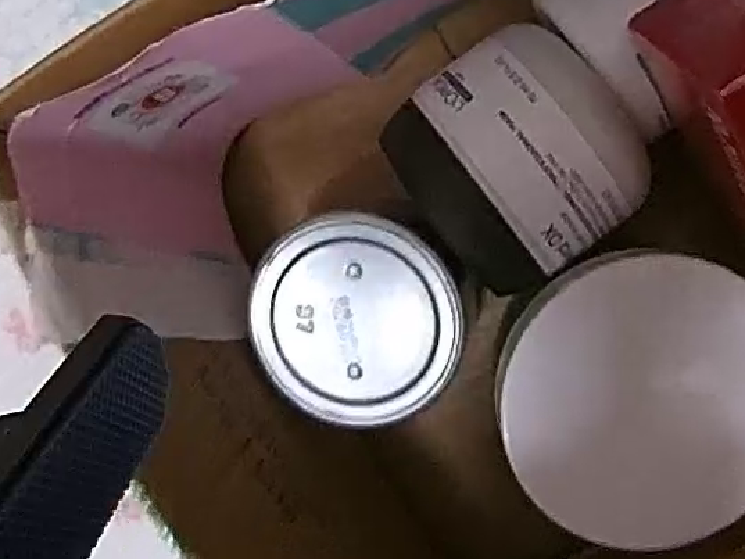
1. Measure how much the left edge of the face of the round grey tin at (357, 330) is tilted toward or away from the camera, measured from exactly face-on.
12° away
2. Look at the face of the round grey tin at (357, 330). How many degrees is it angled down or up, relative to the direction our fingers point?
20° up
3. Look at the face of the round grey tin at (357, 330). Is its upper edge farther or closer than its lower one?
closer
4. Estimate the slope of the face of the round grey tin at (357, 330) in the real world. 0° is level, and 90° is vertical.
2°
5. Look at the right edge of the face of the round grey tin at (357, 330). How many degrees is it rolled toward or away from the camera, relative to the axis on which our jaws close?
1° toward
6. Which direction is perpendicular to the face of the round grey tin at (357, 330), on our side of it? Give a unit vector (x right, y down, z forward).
(-0.18, 0.12, -0.98)
